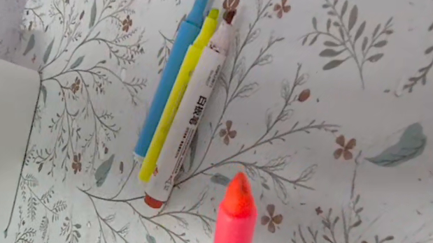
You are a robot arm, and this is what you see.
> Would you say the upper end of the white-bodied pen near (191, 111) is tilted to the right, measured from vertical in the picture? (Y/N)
Y
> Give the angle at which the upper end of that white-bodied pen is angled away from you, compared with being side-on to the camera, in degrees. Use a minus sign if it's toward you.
-8
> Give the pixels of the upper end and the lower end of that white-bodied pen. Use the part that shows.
(233, 11) and (151, 207)
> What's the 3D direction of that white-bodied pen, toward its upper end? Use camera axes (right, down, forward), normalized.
(0.42, -0.90, -0.12)
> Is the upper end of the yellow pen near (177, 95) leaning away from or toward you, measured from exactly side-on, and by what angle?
5 deg toward.
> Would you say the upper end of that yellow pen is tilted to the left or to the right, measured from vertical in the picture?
Right.
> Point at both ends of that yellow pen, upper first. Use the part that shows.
(215, 6) and (140, 180)
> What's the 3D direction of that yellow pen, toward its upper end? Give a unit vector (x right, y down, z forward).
(0.43, -0.90, -0.10)
